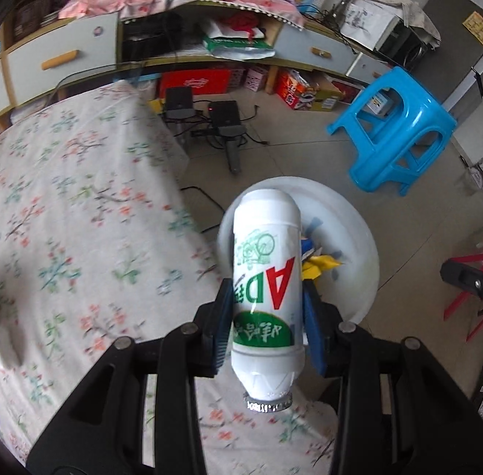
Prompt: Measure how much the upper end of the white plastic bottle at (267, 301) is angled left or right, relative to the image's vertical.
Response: 0 degrees

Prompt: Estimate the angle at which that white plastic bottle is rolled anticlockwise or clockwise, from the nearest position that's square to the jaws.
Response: 0 degrees

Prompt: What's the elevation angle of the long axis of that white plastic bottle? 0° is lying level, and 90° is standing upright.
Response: 9 degrees

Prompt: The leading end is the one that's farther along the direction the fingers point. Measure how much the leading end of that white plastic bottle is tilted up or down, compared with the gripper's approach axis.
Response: up by 57 degrees

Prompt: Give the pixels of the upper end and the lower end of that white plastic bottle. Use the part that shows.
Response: (267, 189) and (267, 411)

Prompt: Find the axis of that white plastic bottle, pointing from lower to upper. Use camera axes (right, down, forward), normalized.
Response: [0.03, -0.96, 0.27]

